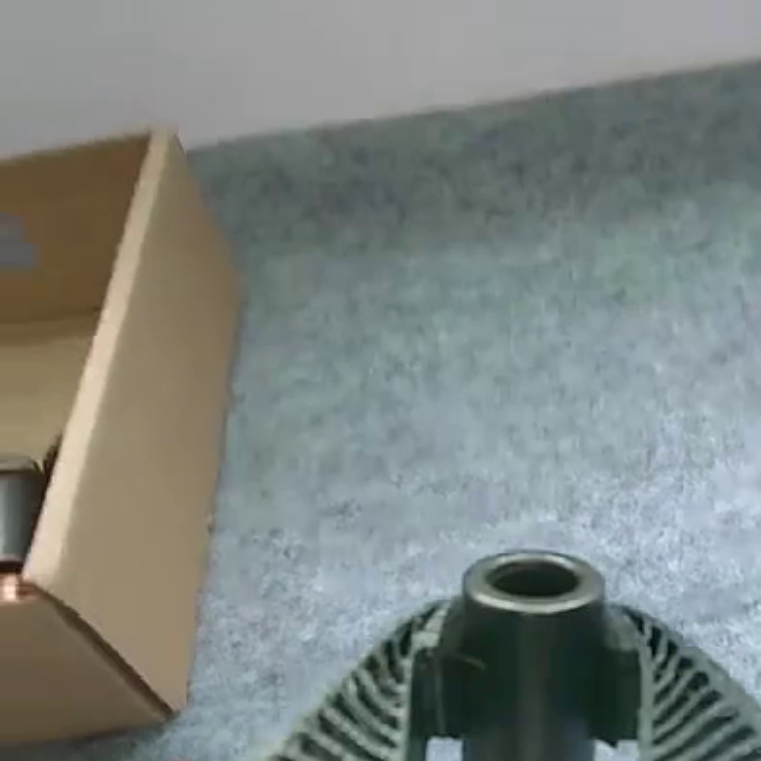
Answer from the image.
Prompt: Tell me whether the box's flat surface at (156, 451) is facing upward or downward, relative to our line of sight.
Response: Up

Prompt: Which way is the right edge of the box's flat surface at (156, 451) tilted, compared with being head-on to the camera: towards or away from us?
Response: Away

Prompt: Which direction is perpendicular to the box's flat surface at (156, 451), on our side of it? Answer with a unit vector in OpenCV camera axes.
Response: x=0.97, y=-0.16, z=-0.17

